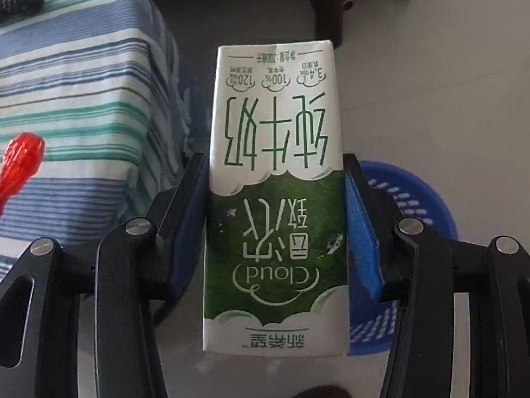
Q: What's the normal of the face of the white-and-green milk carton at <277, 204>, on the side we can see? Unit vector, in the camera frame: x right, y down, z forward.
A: x=-0.09, y=-0.16, z=-0.98
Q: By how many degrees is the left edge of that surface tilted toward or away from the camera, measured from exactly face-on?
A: 3° away
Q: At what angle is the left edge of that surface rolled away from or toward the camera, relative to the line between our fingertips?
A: 4° away
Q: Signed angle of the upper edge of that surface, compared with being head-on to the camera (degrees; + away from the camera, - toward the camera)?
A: 8
